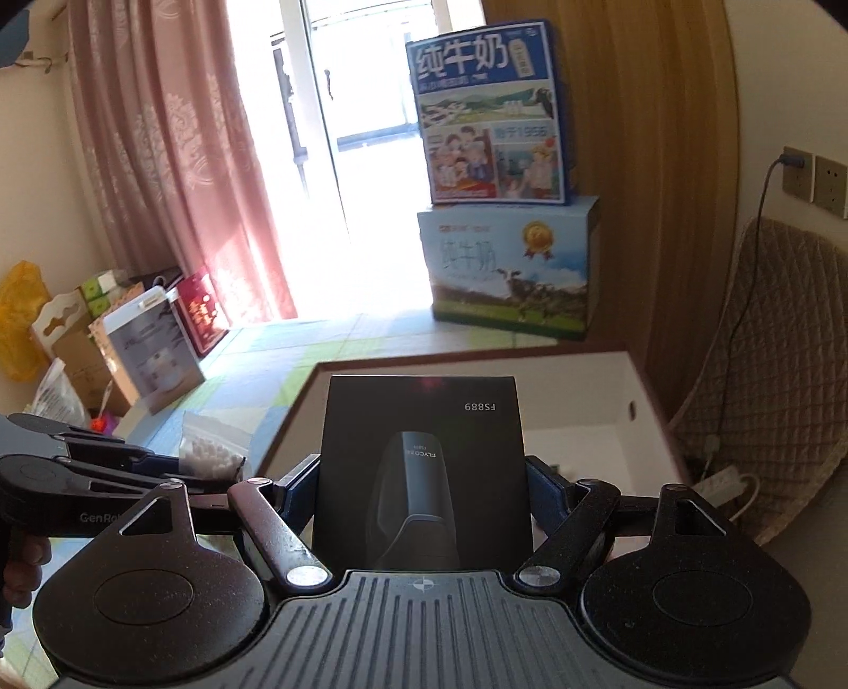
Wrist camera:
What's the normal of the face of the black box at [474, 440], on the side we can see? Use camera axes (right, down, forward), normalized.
x=0.01, y=-0.61, z=-0.79
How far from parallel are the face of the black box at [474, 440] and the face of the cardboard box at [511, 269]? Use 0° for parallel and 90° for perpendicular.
77°
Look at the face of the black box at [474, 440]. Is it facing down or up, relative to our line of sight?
up
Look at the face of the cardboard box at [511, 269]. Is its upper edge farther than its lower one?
no
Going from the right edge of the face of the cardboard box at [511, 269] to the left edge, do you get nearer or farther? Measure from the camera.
farther
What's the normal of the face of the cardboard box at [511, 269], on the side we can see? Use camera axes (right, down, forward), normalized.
x=-0.51, y=0.51, z=-0.69
